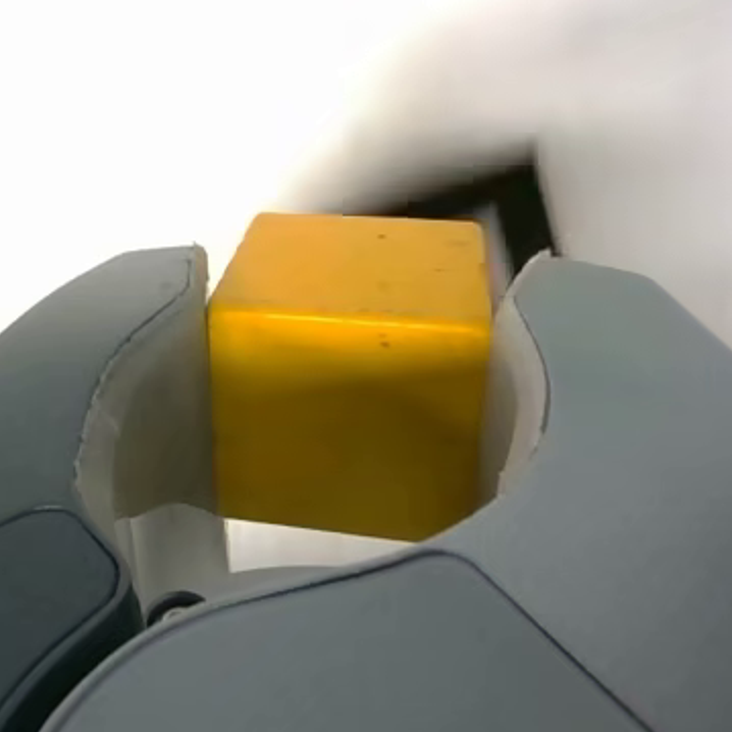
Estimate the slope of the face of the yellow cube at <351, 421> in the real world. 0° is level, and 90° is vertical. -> 6 degrees
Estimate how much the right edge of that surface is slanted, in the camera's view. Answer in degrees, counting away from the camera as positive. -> -6
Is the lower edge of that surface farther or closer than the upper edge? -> farther
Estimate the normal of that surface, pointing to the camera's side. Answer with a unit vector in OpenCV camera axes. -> [-0.07, 0.50, -0.86]
